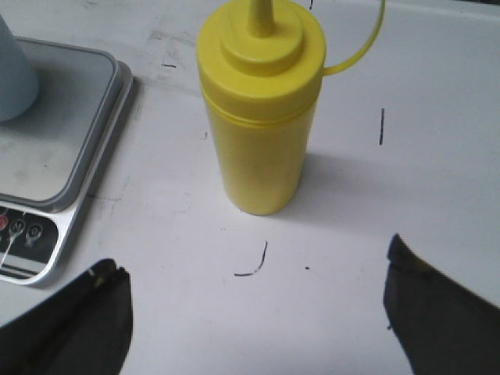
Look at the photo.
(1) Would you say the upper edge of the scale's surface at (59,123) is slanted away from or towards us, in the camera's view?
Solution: away
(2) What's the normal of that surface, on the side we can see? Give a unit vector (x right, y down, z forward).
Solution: x=0.00, y=-0.35, z=-0.94
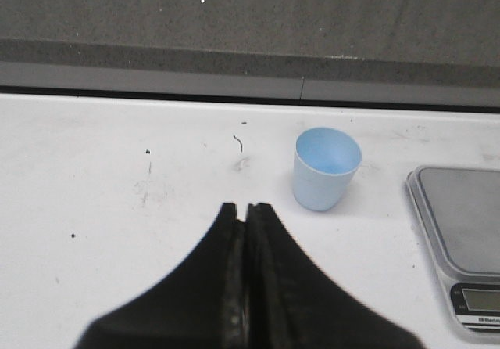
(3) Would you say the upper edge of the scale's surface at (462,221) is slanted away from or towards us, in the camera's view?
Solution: away
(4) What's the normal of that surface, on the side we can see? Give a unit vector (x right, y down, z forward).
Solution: x=0.04, y=-0.63, z=-0.77
